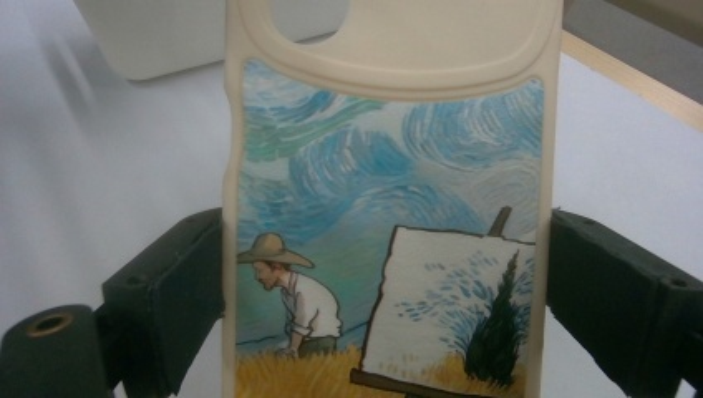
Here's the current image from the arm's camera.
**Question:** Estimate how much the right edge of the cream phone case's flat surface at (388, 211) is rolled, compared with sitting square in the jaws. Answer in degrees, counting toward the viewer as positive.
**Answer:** -1

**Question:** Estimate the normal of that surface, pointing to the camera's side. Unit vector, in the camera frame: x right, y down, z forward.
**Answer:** x=0.03, y=0.00, z=-1.00

